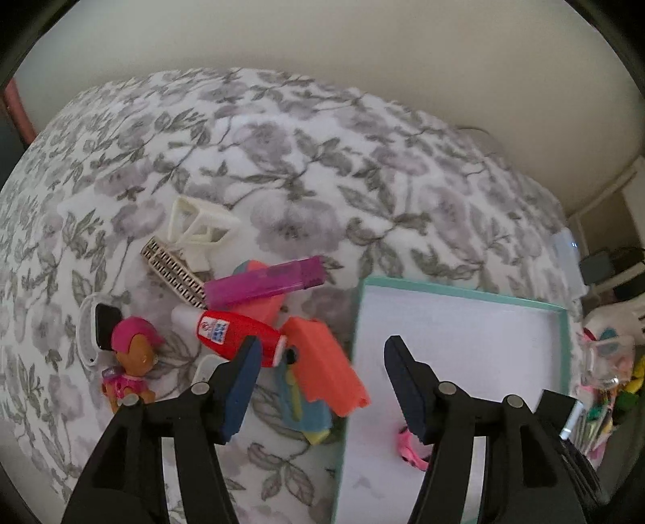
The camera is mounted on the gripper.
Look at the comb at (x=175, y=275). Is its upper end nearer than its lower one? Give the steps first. Ends: upper (x=146, y=242); lower (x=206, y=307)
Axis, lower to upper (right, down, forward): [-0.79, -0.61, 0.12]
Result: No.
